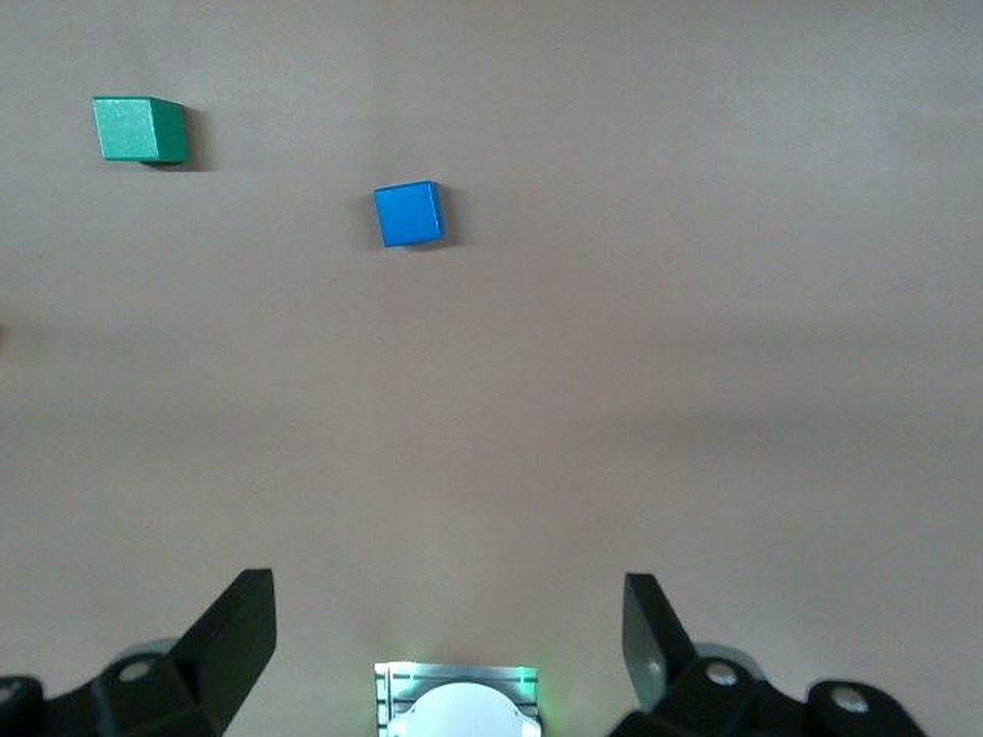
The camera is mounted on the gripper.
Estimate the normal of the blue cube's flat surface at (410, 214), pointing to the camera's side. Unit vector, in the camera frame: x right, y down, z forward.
(-0.04, 0.33, -0.94)

